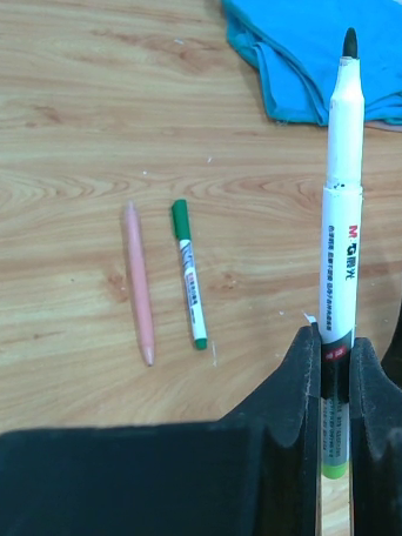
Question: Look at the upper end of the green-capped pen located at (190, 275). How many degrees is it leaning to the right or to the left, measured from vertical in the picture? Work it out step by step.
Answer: Ends: upper (177, 199); lower (203, 349)
Result: 10° left

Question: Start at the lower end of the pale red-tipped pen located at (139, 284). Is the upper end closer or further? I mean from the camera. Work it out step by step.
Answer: Ends: upper (130, 201); lower (149, 365)
Axis, lower to upper (right, down, forward): [-0.14, -0.92, 0.38]
Result: further

